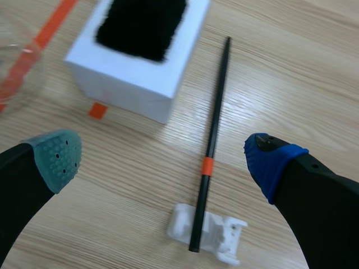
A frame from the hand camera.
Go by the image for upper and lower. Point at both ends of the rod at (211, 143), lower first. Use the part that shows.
(193, 252) and (228, 37)
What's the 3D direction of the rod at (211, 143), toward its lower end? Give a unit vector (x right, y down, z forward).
[-0.21, 0.89, -0.41]
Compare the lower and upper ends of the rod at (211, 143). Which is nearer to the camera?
The lower end.
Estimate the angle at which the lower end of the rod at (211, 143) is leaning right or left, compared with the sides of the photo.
Left by 9 degrees.
